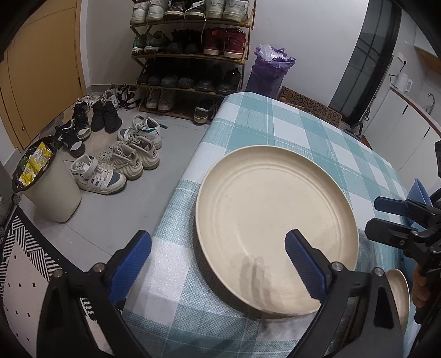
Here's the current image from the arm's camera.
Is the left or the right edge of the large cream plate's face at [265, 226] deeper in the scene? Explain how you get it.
Normal (right, down, forward): (0.20, -0.58, -0.79)
Result: right
